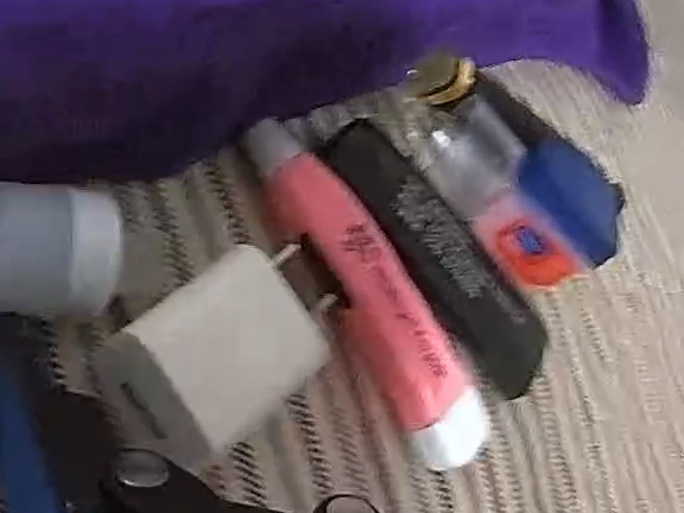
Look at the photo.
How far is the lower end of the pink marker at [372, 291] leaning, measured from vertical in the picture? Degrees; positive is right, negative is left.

30

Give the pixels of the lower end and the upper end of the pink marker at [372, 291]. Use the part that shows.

[462, 468] and [263, 122]

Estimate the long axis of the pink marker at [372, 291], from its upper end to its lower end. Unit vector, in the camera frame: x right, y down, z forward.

(0.56, 0.82, 0.05)

